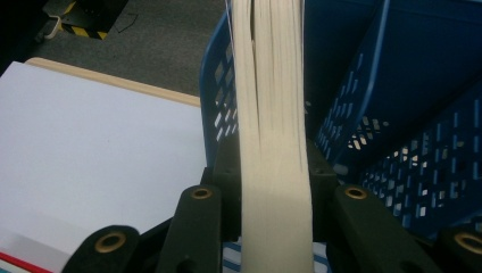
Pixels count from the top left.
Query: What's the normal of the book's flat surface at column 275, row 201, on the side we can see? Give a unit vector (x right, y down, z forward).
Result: [-0.02, -0.24, -0.97]
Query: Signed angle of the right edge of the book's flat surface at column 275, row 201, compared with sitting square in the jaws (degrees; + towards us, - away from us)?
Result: 2
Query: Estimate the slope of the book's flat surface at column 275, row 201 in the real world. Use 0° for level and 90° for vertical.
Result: 8 deg
